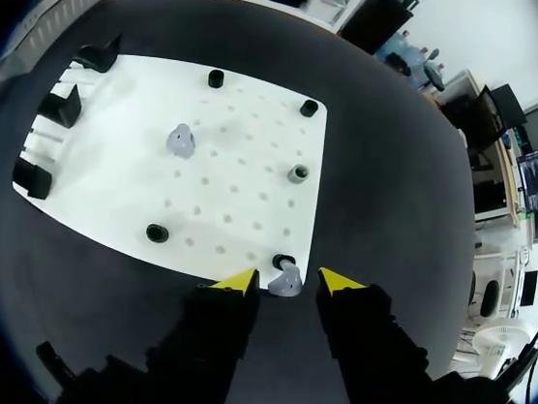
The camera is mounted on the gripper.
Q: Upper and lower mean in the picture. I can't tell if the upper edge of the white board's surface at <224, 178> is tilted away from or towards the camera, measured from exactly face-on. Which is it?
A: Away.
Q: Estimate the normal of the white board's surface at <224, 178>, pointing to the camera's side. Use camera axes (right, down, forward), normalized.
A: (0.26, -0.19, -0.95)
